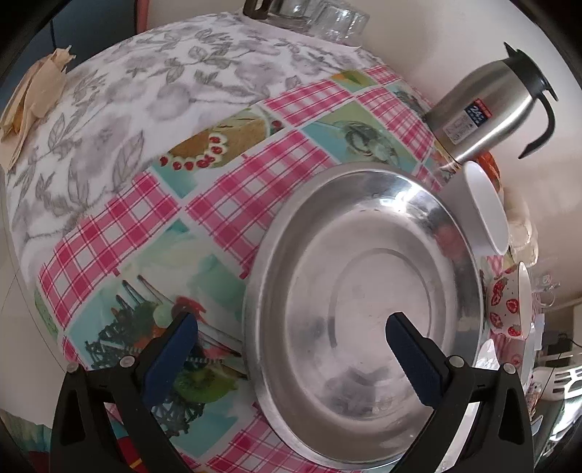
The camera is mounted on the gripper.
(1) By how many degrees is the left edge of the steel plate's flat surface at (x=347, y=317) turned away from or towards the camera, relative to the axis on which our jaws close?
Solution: 17° towards
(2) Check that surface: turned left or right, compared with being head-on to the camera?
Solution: right
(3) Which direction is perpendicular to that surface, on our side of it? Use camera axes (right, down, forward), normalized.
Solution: x=0.31, y=-0.32, z=-0.90
